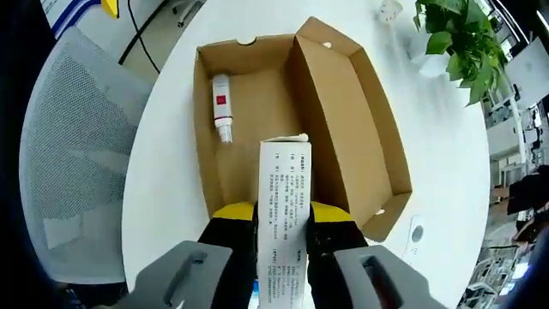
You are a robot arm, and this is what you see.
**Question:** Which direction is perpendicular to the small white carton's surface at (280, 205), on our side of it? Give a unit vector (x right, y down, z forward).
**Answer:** [-0.01, -0.10, -1.00]

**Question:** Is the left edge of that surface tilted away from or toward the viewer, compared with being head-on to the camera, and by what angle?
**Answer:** 2° toward

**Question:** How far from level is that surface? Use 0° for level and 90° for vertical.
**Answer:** 7°

